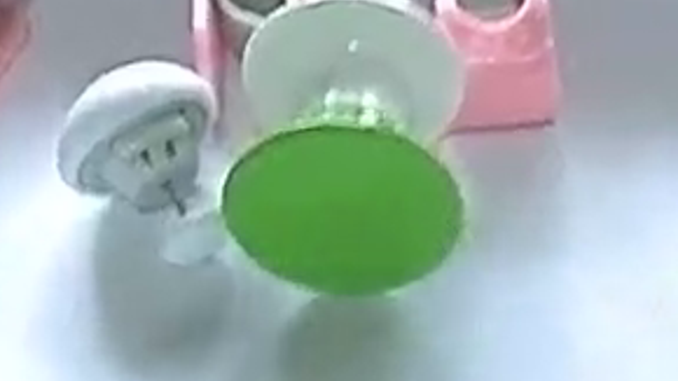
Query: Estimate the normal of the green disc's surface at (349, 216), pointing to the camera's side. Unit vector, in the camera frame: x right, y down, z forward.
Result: (-0.09, 0.66, -0.74)
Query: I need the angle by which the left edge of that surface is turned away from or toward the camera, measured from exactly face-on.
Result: 7 deg away from the camera.
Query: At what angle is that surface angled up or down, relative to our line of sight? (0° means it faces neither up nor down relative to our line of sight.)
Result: 43 deg down.
